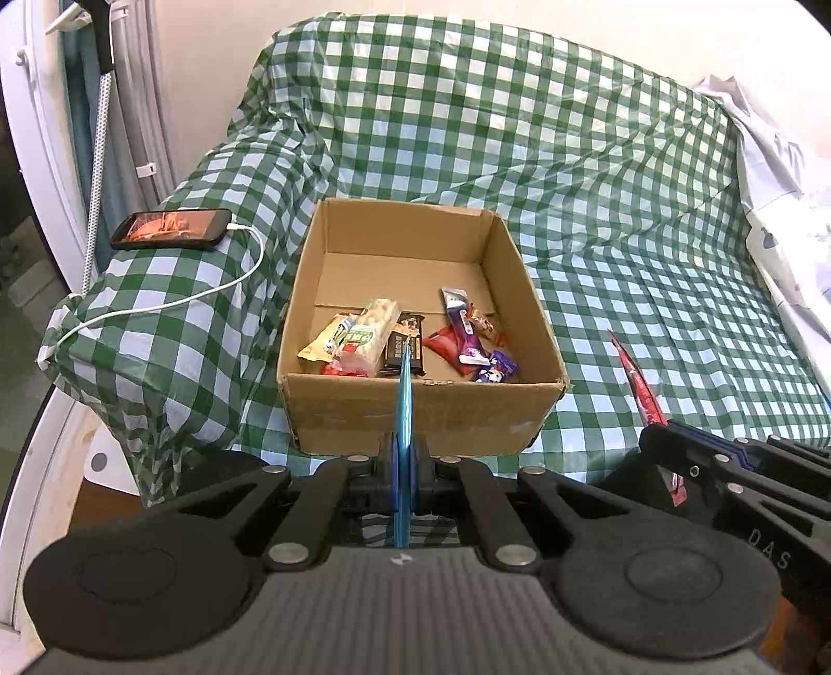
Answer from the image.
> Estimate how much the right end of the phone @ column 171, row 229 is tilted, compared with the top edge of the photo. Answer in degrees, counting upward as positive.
3
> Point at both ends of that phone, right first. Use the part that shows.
column 232, row 227 and column 111, row 233
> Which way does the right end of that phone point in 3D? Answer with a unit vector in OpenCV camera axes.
[0.97, 0.02, 0.26]
